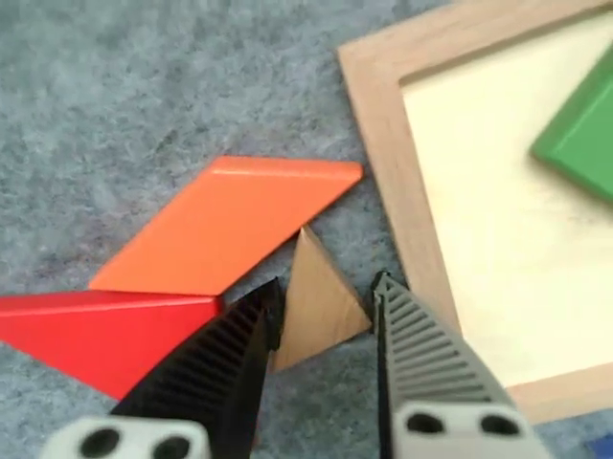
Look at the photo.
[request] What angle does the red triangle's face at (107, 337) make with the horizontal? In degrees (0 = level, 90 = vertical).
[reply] 2 degrees
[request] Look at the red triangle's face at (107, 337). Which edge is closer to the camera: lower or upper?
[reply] upper
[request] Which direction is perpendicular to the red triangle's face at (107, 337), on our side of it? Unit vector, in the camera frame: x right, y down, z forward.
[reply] [0.01, 0.44, -0.90]
